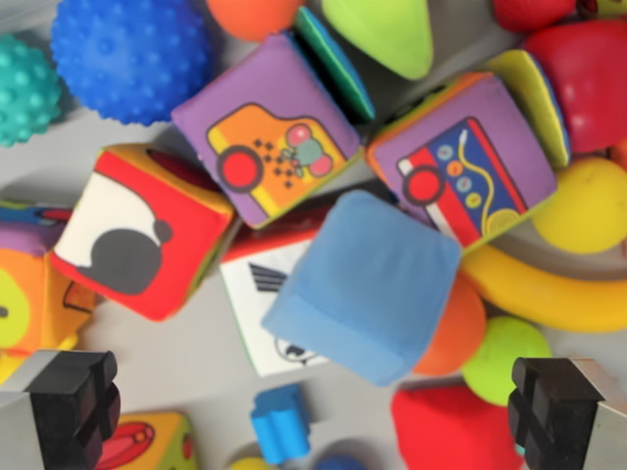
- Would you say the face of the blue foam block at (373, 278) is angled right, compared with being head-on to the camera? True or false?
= True.
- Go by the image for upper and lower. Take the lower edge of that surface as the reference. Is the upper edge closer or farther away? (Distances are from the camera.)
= Farther away.
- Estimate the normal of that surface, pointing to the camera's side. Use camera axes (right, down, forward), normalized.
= (0.18, -0.27, -0.95)
